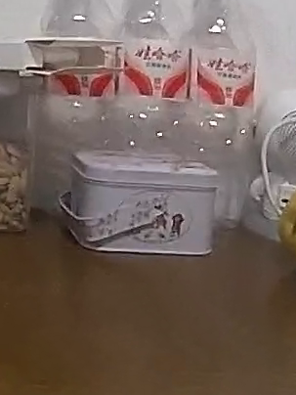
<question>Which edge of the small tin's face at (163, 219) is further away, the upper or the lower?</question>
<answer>The lower edge.</answer>
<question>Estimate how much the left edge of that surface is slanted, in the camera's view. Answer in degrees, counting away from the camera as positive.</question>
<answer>-21</answer>
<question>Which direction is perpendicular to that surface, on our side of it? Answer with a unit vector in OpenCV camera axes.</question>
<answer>(0.33, 0.17, -0.93)</answer>
